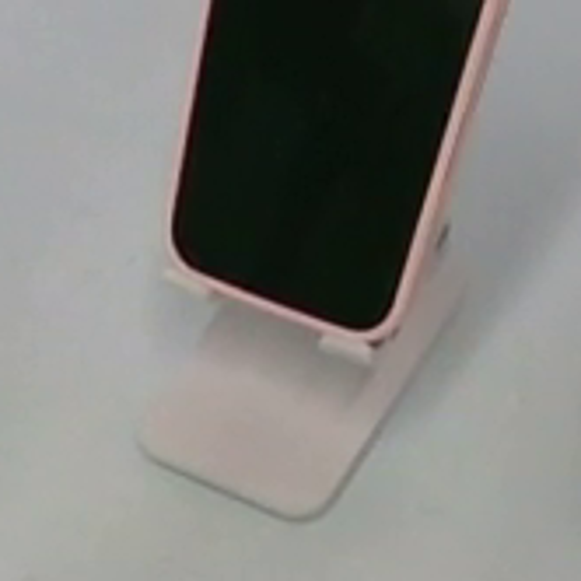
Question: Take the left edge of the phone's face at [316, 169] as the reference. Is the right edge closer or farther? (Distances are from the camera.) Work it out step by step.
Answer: Normal (right, down, forward): [-0.43, 0.23, -0.87]
Result: closer

